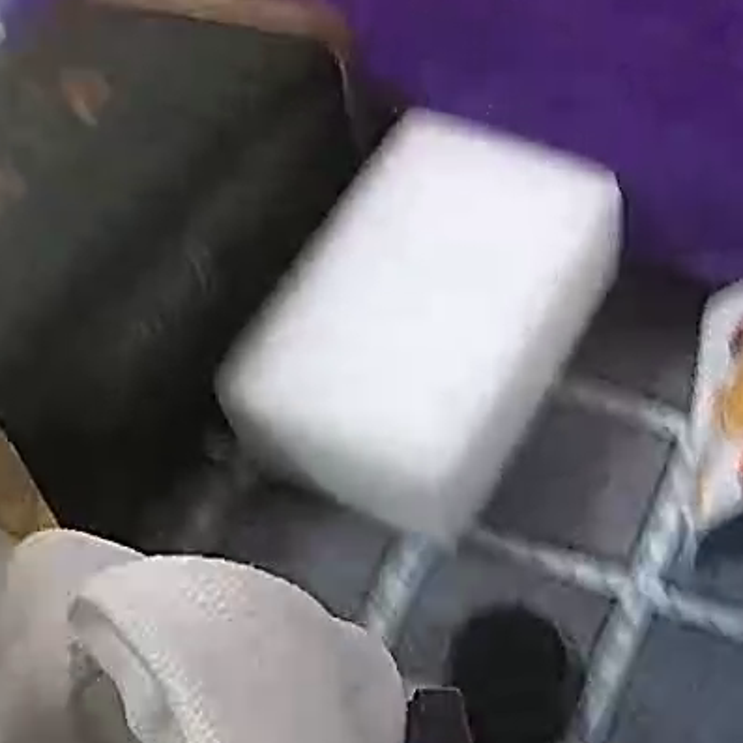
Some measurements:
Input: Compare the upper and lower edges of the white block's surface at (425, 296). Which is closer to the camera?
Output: the lower edge
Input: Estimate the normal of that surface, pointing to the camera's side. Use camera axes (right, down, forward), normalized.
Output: [-0.14, -0.54, -0.83]
